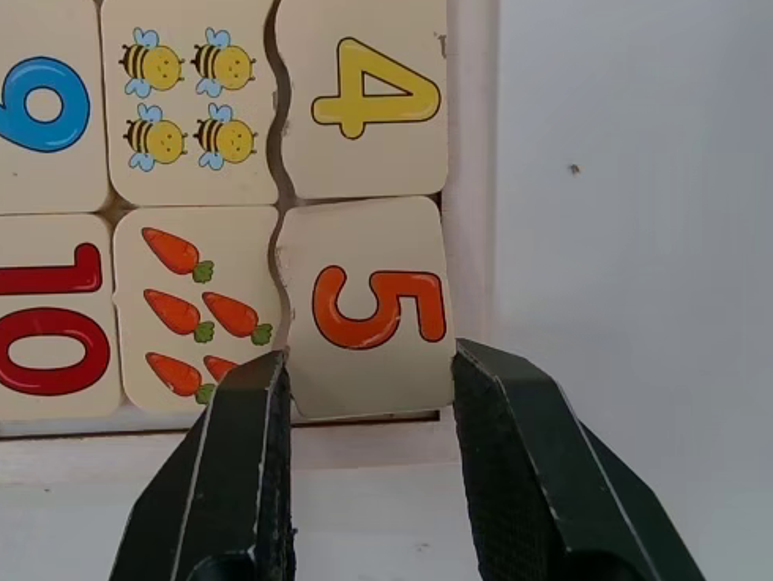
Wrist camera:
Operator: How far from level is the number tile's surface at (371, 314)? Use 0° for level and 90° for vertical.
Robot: 20°.
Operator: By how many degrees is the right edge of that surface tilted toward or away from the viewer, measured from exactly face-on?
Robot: 0°.
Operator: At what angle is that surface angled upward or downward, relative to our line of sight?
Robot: 7° up.
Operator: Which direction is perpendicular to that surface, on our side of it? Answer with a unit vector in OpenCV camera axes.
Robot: [0.02, -0.16, -0.99]
